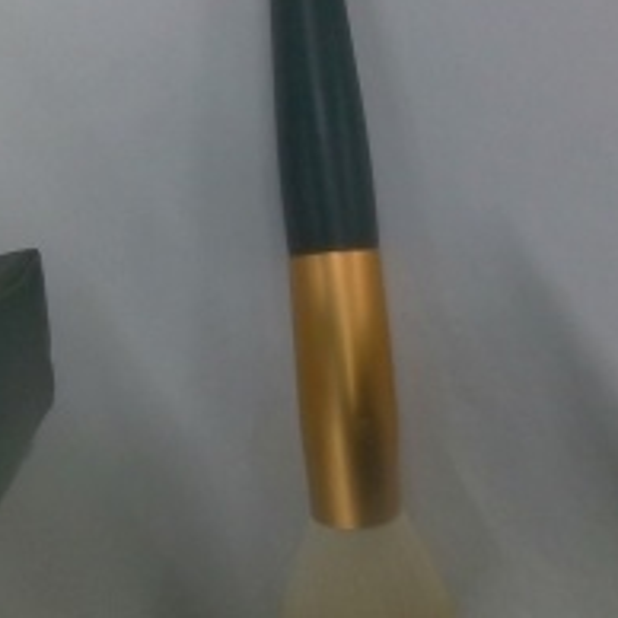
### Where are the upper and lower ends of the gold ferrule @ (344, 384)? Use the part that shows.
(332, 253) and (356, 526)

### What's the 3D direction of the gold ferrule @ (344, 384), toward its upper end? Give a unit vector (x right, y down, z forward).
(-0.09, -1.00, -0.03)

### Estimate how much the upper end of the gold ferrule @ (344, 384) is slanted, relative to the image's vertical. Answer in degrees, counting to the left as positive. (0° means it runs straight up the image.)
5

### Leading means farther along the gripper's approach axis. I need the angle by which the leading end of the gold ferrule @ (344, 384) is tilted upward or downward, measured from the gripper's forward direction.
Up by 68°

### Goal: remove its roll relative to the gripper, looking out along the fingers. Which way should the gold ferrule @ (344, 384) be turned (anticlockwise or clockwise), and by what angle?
Turn it clockwise by 6°

